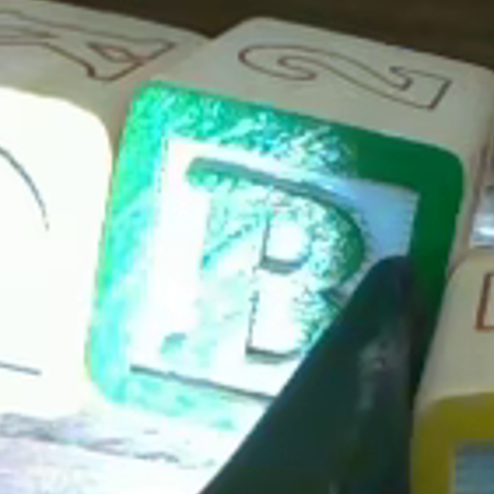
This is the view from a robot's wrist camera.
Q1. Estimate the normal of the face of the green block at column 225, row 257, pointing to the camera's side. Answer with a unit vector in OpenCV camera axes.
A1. x=-0.31, y=0.34, z=-0.89

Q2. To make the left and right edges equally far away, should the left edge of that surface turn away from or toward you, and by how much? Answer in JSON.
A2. {"turn": "toward", "degrees": 20}

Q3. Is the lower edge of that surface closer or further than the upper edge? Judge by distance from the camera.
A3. further

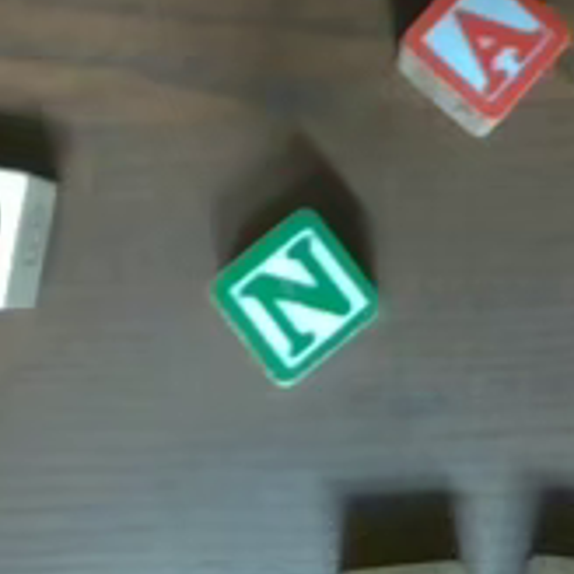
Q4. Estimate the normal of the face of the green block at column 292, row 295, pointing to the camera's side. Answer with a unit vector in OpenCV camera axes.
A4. x=-0.06, y=0.01, z=-1.00

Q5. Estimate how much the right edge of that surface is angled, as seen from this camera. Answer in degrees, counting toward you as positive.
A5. 3

